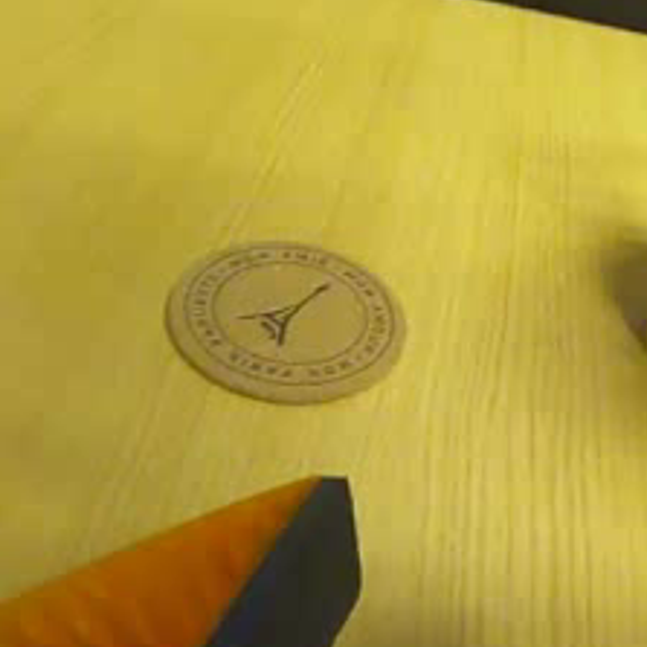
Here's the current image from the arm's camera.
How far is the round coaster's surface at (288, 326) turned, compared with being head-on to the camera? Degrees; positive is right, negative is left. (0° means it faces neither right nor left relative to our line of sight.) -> 6
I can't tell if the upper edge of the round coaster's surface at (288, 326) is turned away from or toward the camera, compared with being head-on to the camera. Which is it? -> Away from the camera.
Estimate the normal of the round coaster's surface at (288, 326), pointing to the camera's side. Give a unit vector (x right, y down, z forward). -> (0.10, -0.66, -0.75)
